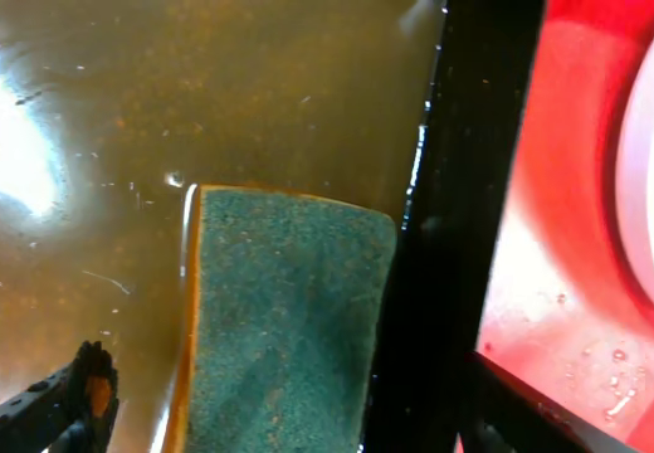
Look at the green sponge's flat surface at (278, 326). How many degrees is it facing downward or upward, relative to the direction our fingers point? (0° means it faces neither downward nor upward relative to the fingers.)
Up by 22 deg.
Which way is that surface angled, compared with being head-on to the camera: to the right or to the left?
Right.
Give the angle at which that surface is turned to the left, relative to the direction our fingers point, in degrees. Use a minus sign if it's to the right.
-12
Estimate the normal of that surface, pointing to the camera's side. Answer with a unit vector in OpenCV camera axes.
[0.30, 0.06, -0.95]
